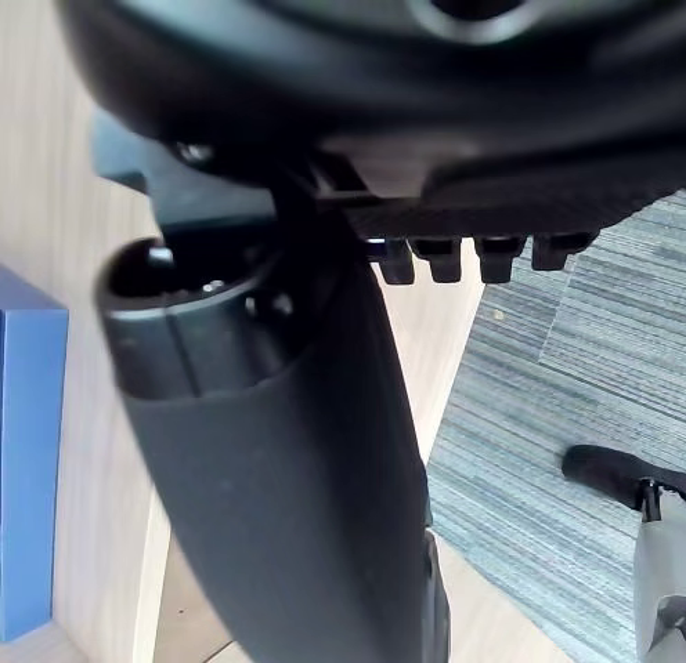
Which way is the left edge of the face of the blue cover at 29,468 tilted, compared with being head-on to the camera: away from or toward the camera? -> toward
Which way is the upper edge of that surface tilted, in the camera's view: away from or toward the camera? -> toward
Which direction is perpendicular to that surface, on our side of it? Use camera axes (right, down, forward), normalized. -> (0.68, 0.37, -0.63)
